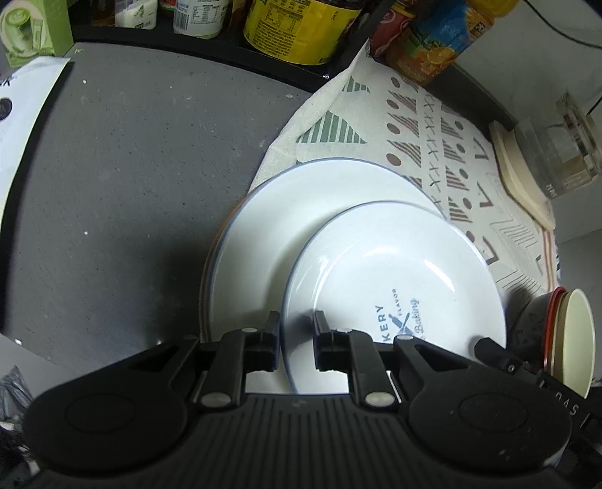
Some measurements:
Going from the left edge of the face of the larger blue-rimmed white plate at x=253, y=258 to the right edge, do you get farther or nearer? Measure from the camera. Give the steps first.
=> Normal (right, down, forward): [0.52, -0.09, -0.85]
Result: Farther.
